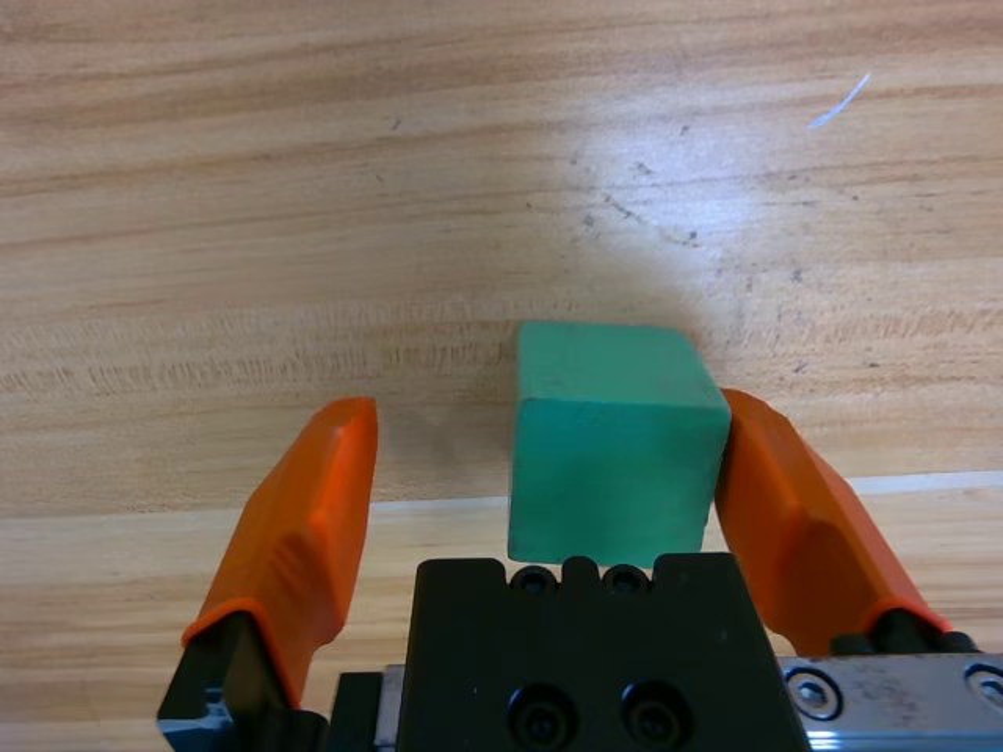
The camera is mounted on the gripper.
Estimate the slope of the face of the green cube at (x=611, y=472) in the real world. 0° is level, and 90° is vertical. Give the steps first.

Normal (right, down, forward): x=-0.02, y=0.40, z=-0.92
Up: x=-0.03, y=0.43, z=-0.90
Result: 2°

